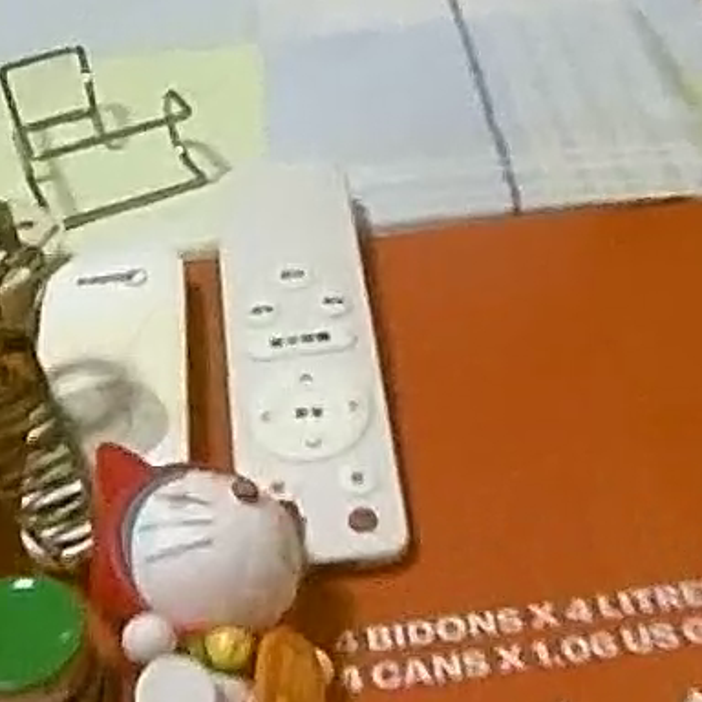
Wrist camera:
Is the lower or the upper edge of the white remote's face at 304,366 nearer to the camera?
Lower
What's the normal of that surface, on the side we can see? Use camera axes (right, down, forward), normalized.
[-0.04, -0.69, -0.72]
